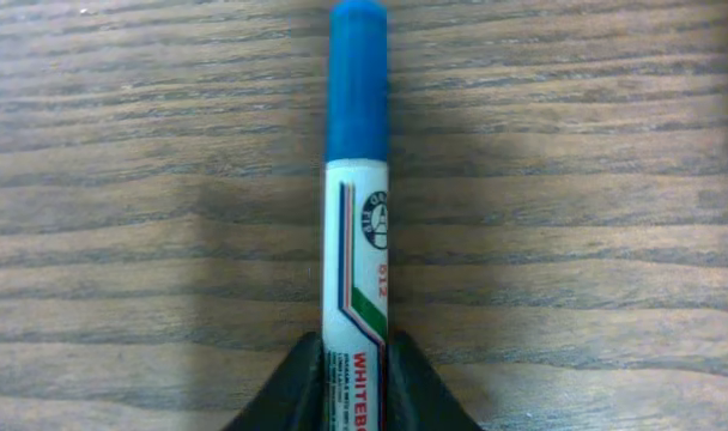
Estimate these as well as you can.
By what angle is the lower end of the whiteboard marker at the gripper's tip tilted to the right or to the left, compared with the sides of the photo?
0 degrees.

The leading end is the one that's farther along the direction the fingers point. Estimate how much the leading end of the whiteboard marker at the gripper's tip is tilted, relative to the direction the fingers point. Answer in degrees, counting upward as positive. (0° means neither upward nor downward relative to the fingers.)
58

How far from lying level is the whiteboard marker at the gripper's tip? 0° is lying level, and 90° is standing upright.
1 degree.

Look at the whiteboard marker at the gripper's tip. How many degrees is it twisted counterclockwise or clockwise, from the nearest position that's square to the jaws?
CCW by 1 degree.

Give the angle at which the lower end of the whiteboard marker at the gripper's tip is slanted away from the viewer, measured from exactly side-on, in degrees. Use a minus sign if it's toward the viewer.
-8

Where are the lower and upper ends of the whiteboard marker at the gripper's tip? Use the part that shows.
(355, 430) and (355, 0)

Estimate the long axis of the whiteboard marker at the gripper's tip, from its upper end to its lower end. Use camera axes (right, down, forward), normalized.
[0.00, 0.99, -0.10]

